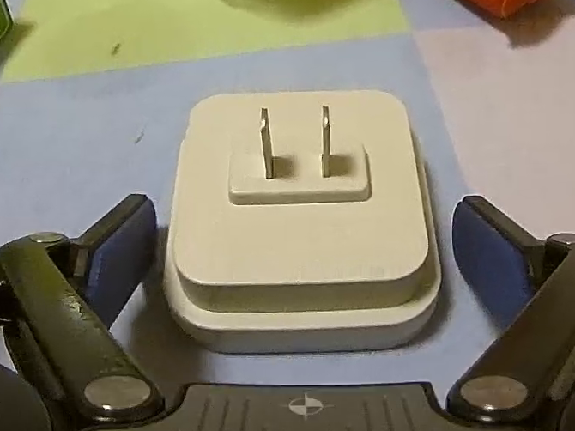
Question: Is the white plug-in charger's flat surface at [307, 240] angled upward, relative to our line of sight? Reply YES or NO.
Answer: YES

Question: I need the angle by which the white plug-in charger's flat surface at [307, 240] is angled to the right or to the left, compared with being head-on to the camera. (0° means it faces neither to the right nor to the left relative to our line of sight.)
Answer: 1° to the left

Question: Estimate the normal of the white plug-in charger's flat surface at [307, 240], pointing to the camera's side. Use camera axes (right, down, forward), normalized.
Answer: [-0.04, -0.56, -0.83]

